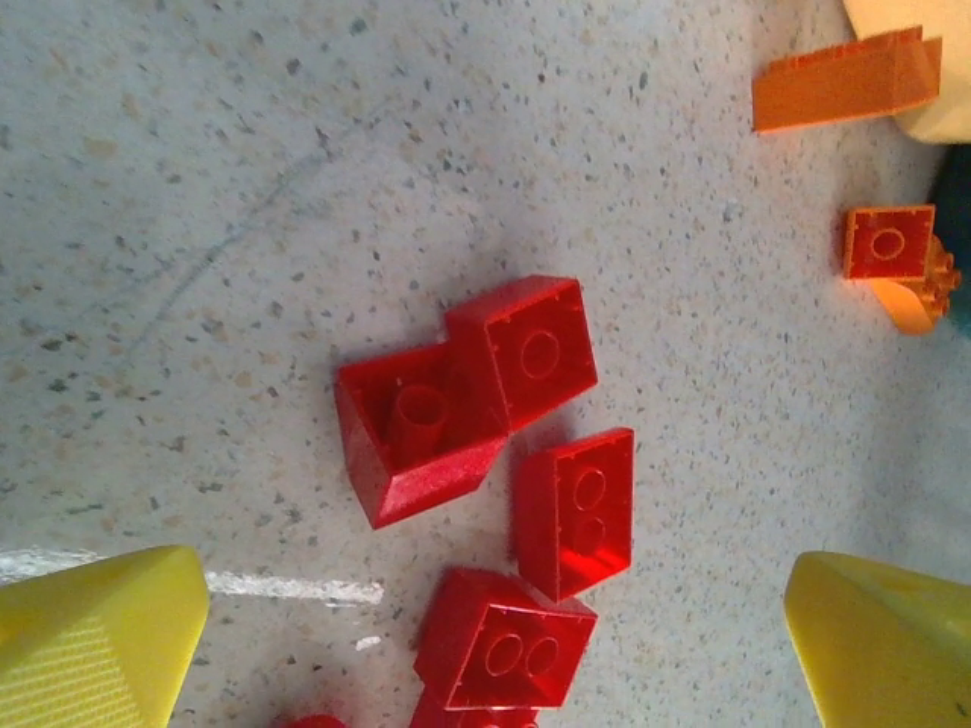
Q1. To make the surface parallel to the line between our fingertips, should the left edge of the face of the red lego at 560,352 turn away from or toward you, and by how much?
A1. Turn it 31 degrees away from me

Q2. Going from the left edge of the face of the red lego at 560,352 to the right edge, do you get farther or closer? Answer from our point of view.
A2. Farther

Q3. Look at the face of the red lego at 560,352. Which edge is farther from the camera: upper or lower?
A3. Lower

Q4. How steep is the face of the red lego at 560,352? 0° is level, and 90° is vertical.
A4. 4 degrees

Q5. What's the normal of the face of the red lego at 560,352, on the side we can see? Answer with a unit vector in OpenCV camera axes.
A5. x=0.50, y=0.16, z=-0.85

